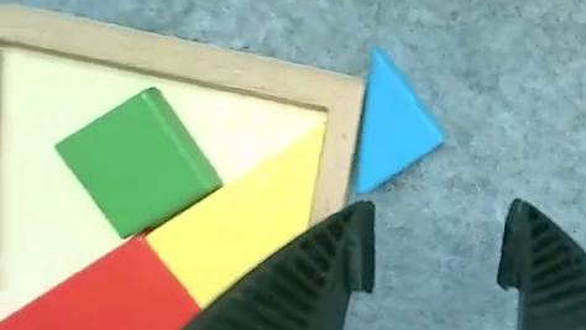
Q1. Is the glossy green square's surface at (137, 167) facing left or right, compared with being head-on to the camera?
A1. Left

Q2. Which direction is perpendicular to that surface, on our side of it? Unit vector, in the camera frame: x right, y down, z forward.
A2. x=-0.23, y=0.26, z=-0.94

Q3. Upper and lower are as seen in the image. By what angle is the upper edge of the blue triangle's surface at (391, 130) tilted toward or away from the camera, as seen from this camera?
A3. 13 deg toward the camera

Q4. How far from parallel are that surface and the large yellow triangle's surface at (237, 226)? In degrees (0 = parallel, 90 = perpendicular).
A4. 5 deg

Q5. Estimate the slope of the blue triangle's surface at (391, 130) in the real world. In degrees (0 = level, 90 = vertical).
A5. 4 deg

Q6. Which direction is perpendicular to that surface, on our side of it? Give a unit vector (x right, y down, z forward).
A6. x=-0.29, y=0.28, z=-0.92

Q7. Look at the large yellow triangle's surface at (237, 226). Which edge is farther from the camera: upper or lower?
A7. The lower edge

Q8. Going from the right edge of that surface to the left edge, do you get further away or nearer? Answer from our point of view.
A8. Further away

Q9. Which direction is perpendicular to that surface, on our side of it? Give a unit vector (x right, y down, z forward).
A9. x=-0.21, y=0.31, z=-0.93

